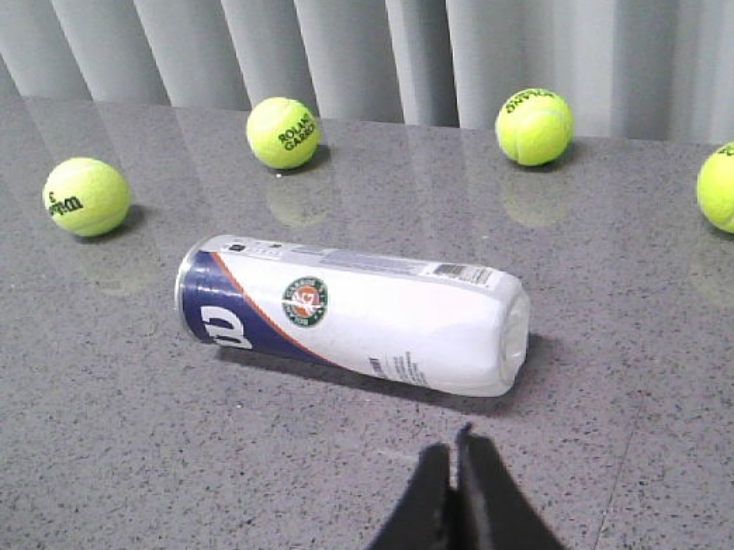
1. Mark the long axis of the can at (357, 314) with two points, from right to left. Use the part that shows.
(527, 343) and (175, 283)
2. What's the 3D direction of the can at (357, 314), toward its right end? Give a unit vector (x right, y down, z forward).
x=0.89, y=0.13, z=-0.44
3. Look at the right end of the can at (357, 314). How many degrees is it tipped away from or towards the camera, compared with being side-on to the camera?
Towards the camera by 28°.
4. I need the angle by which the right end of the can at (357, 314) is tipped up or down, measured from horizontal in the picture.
Down by 10°.
